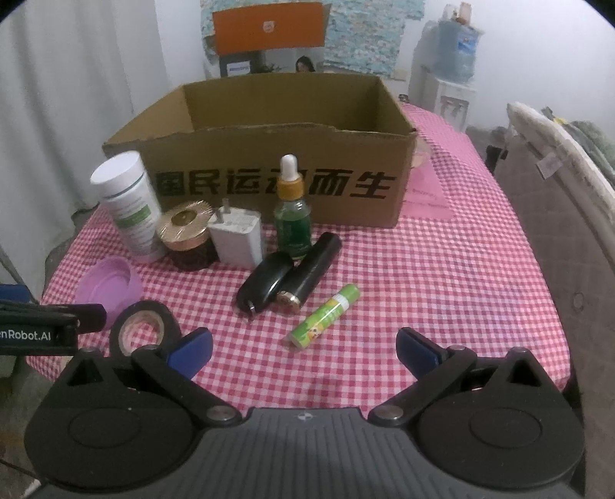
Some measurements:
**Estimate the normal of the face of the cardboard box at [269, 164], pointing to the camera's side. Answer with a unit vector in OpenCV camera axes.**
(-0.07, 0.77, -0.64)

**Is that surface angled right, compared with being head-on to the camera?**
No.

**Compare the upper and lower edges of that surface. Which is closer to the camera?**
Upper.

